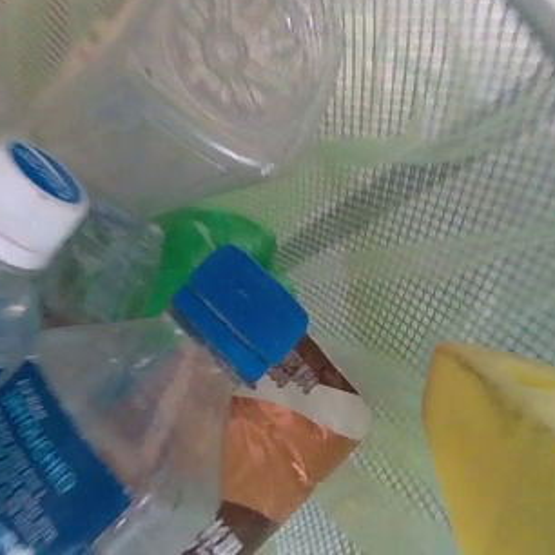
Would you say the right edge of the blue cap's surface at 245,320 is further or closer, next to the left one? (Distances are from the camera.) further
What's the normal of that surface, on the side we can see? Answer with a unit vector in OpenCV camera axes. [0.20, 0.03, -0.98]
